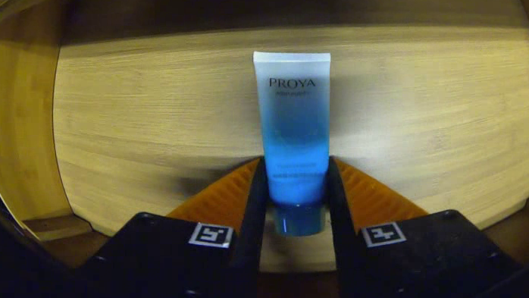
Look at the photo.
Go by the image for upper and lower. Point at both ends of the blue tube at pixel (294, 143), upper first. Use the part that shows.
(289, 50) and (300, 235)
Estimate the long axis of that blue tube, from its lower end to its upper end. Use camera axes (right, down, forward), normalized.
x=-0.07, y=-0.91, z=-0.40
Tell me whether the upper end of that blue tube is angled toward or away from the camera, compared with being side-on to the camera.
Toward the camera
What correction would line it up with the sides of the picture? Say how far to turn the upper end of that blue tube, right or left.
Turn it right by 3°
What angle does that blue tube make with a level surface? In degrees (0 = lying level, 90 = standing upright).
15°
